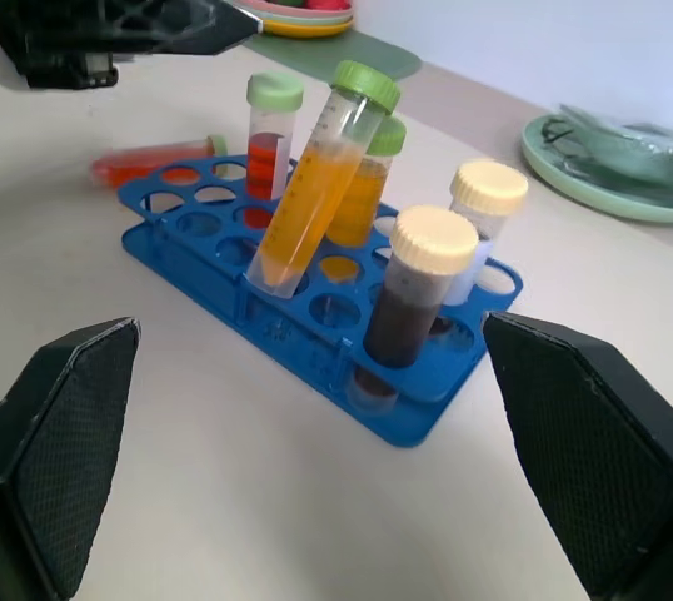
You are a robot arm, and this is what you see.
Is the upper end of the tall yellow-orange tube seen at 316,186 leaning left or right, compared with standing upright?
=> Right.
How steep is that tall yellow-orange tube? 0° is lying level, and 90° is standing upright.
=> 58°.
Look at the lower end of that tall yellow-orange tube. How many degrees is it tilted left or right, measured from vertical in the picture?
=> Left by 26°.
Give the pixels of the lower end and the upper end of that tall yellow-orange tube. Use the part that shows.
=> 264,291 and 374,70
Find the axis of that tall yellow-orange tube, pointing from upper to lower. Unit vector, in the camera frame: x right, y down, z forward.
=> (-0.47, 0.86, 0.22)
